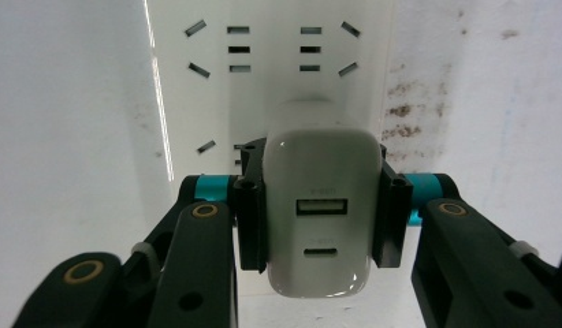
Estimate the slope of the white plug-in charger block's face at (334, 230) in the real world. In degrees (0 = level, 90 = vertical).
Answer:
7°
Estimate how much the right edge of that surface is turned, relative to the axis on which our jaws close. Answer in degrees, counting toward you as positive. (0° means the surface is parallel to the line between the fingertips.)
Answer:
-1
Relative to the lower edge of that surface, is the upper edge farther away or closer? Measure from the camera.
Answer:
closer
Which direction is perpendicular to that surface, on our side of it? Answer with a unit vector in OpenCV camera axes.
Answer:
x=0.03, y=0.27, z=-0.96
